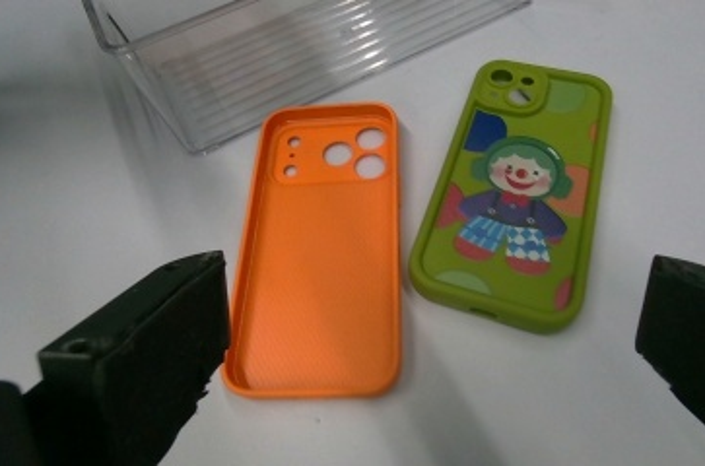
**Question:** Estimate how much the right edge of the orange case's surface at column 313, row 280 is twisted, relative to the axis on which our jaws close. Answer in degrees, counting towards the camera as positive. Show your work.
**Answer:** Normal (right, down, forward): [-0.18, -0.48, -0.86]
Line between the fingertips: [1.00, 0.01, -0.08]
Result: 6

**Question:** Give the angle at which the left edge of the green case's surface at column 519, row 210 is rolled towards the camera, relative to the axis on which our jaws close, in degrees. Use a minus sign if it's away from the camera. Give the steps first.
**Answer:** Normal (right, down, forward): [-0.17, -0.49, -0.85]
Line between the fingertips: [1.00, 0.01, -0.08]
Result: -6

